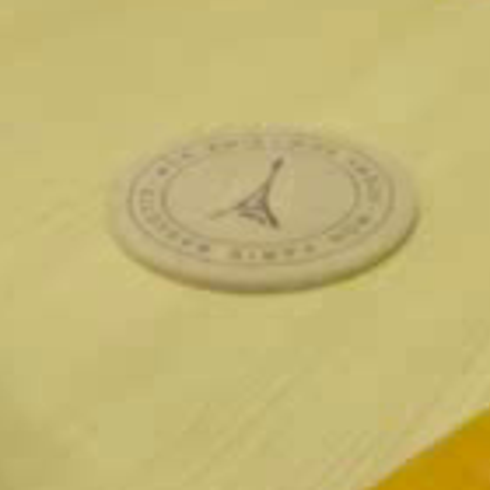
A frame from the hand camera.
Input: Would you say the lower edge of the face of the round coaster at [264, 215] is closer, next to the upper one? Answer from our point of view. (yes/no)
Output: Yes
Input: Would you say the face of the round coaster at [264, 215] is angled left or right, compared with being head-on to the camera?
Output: Left
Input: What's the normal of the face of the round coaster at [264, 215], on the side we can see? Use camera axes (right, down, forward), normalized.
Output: [-0.11, -0.80, -0.59]
